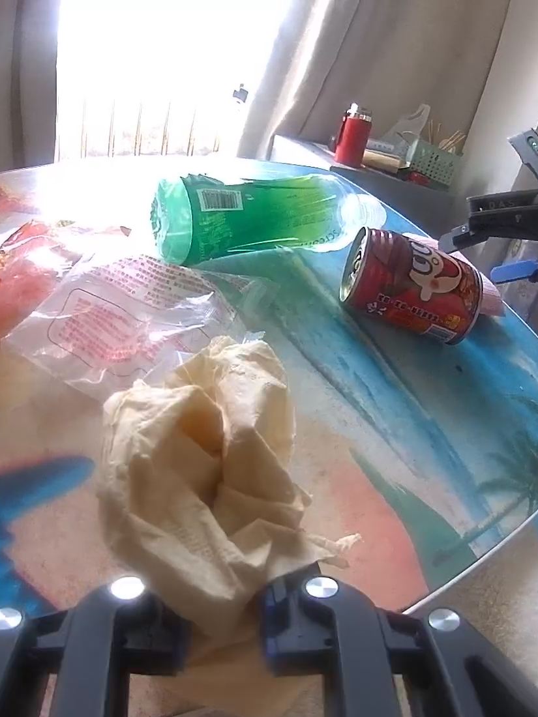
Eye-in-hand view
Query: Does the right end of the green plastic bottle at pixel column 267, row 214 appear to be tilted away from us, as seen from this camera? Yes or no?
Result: Yes.
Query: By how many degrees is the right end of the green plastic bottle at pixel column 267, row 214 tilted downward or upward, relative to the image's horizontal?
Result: Up by 5 degrees.
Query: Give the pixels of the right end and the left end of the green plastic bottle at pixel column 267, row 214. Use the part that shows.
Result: column 383, row 209 and column 152, row 230
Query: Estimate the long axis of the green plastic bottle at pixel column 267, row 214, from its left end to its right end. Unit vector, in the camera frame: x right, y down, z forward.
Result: [0.77, -0.28, 0.57]
